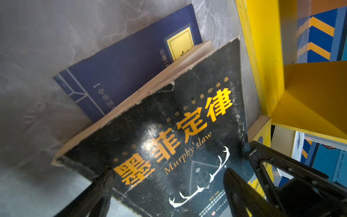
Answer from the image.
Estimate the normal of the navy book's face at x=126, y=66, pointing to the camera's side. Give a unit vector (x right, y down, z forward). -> x=0.53, y=0.23, z=-0.82
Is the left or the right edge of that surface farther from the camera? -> Right
